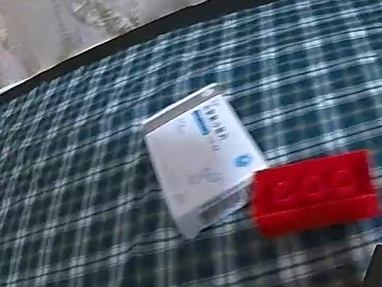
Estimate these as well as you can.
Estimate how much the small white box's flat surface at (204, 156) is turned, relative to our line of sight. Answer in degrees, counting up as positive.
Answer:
46
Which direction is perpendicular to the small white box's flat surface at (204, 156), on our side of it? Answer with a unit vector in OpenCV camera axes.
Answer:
(-0.38, -0.69, -0.62)
